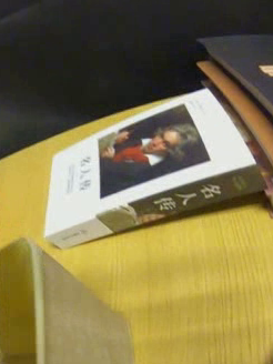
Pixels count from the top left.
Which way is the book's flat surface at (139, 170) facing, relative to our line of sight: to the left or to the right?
to the left
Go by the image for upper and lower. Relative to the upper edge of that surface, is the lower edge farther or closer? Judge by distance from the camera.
closer
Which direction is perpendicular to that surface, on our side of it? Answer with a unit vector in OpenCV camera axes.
[-0.54, -0.61, -0.59]
